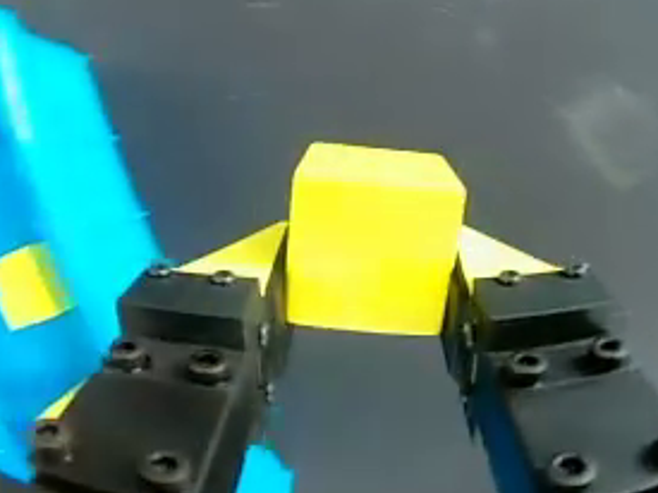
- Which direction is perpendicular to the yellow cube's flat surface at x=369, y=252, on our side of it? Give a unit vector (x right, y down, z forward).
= [-0.12, 0.41, -0.90]
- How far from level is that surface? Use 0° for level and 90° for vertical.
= 13 deg
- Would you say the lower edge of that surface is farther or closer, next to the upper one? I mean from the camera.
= farther
